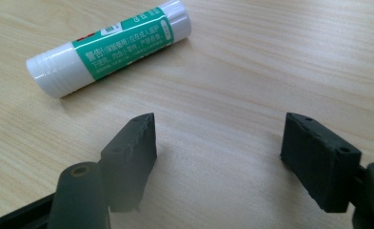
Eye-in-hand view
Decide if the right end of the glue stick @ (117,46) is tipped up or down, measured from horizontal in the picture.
up
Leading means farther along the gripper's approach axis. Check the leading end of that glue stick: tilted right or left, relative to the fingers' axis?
right
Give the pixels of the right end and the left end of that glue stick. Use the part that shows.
(187,13) and (37,83)
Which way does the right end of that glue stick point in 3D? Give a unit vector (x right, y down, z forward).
[0.84, -0.51, 0.19]
